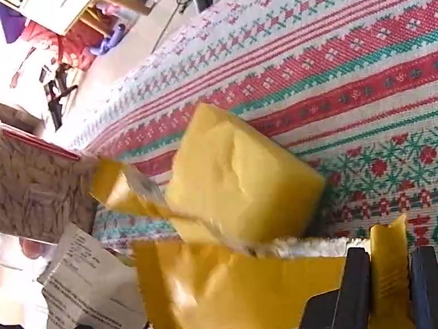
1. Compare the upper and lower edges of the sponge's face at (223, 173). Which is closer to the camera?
Lower
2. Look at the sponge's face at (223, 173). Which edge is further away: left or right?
Left
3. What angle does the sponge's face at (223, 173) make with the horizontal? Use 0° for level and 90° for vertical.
4°
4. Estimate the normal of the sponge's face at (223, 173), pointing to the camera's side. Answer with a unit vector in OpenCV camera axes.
[-0.74, -0.23, -0.64]
